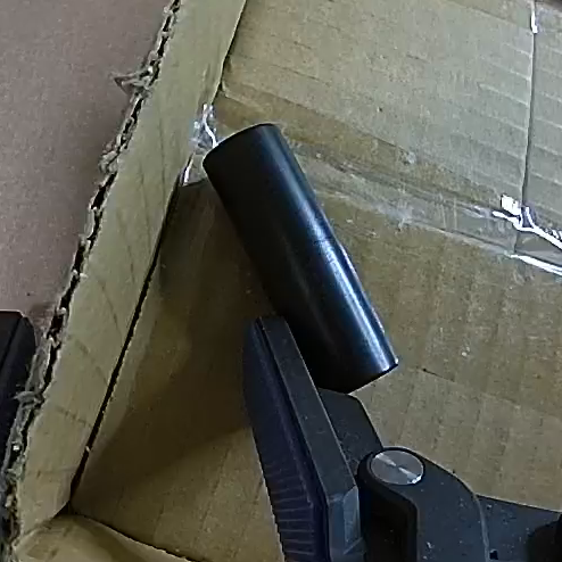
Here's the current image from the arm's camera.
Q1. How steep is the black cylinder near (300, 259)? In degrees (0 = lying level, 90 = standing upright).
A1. 1°.

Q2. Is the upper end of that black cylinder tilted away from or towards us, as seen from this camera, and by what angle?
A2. Away from us by 6°.

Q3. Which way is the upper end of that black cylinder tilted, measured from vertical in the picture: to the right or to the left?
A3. To the left.

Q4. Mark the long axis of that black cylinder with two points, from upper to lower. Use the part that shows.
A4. (234, 134) and (364, 385)

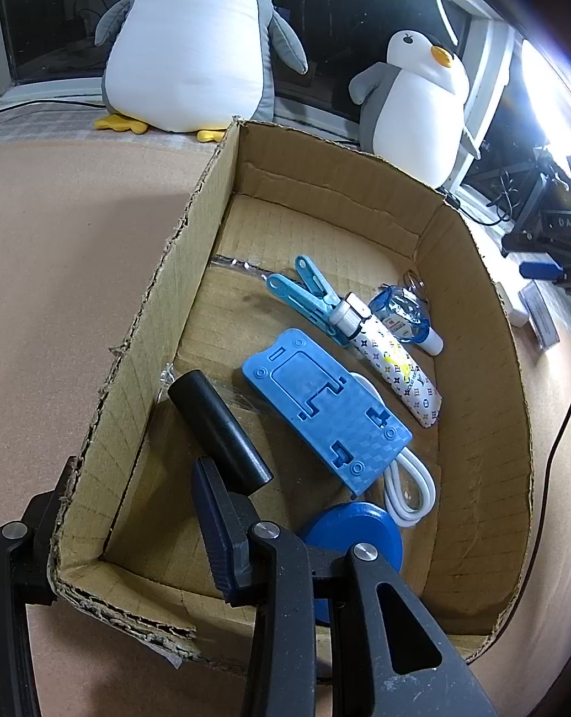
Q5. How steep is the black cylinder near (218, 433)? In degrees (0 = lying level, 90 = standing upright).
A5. 1°.

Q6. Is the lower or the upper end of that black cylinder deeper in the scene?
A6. The upper end.

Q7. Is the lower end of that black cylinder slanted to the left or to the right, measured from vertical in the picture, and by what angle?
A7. To the right by 34°.

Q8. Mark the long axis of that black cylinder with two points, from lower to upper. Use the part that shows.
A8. (256, 490) and (180, 377)

